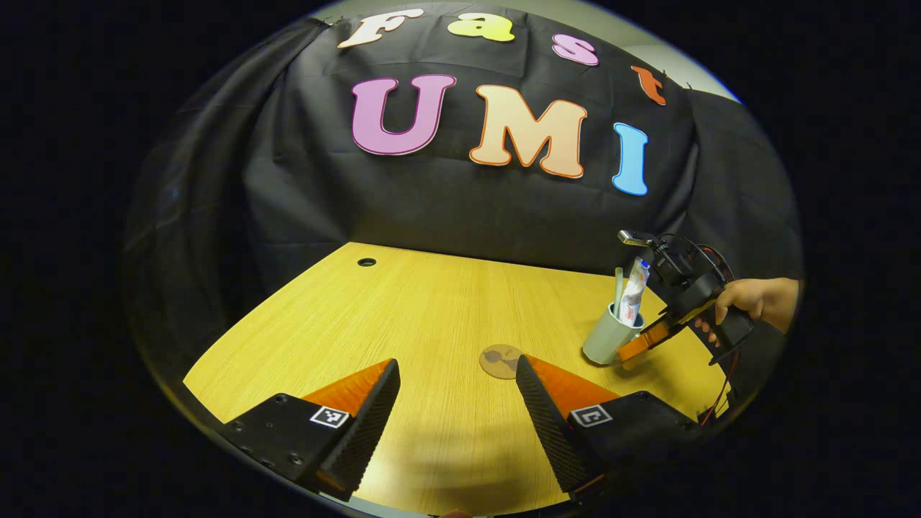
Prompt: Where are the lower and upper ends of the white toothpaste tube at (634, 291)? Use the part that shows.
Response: (623, 323) and (642, 258)

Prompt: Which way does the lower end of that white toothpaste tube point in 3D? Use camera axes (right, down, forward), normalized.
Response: [-0.05, 0.98, 0.21]

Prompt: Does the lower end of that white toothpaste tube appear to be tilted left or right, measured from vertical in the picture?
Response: Left.

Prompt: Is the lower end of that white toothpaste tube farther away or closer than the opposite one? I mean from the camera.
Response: Farther away.

